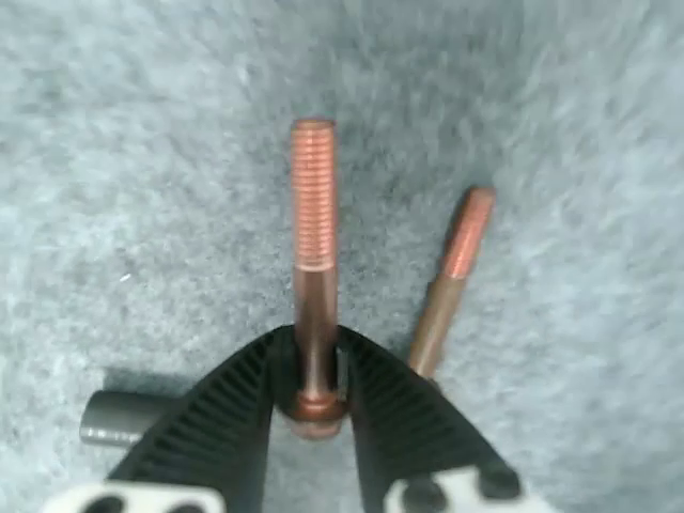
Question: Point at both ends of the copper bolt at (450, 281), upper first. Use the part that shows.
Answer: (485, 187) and (416, 373)

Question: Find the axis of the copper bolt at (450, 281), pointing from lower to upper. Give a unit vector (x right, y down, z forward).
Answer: (0.28, -0.92, -0.26)

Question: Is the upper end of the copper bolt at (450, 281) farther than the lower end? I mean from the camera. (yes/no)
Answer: no

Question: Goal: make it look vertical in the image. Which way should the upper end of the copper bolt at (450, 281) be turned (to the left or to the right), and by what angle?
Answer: turn it left by 20°

